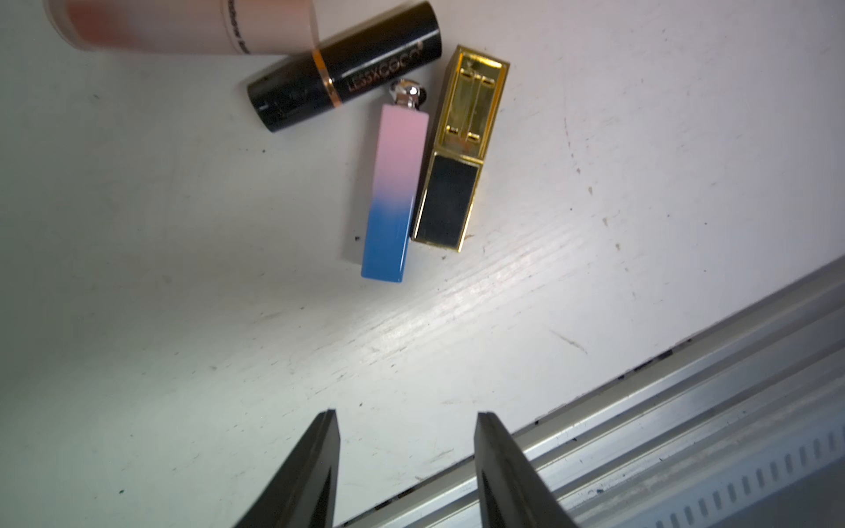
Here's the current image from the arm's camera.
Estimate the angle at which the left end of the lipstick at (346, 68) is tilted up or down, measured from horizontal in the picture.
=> Down by 25°.
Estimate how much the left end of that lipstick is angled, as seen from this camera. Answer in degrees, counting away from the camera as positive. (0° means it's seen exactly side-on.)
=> -2
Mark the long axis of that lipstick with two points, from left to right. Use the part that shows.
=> (255, 110) and (438, 26)
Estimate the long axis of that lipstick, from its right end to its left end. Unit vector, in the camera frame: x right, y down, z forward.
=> (-0.92, 0.40, -0.02)
